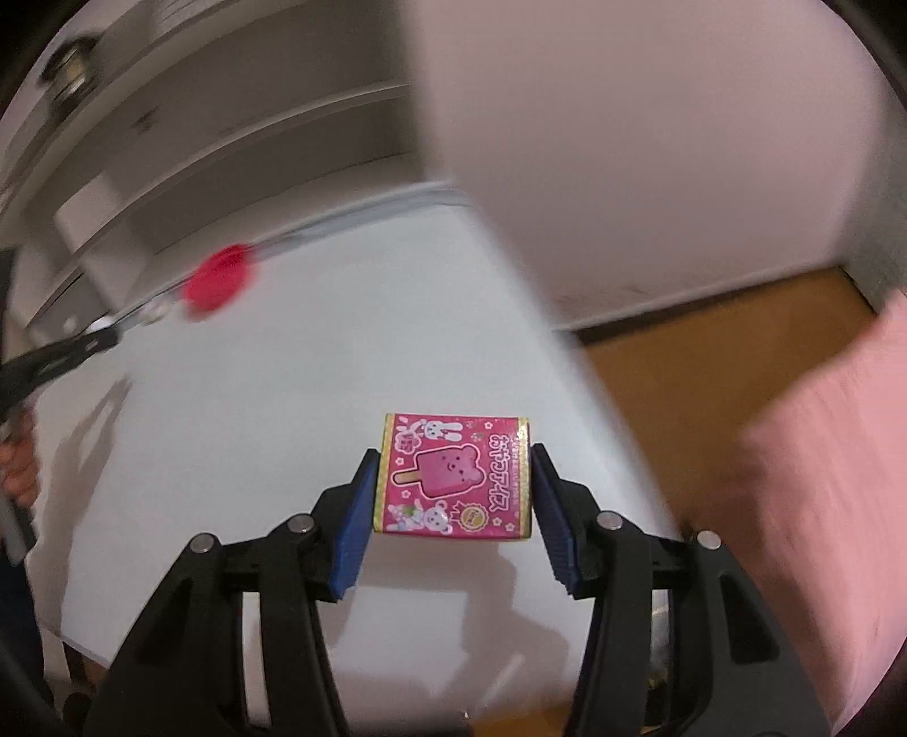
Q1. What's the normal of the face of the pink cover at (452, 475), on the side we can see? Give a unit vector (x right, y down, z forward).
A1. [-0.05, -0.56, -0.83]

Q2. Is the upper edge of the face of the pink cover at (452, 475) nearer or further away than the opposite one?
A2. further away

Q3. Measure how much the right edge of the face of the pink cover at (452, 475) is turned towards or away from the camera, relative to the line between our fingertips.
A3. 3 deg towards

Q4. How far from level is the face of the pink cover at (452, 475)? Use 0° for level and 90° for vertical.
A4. 4 deg

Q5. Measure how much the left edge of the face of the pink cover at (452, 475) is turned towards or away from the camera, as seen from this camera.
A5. 3 deg away

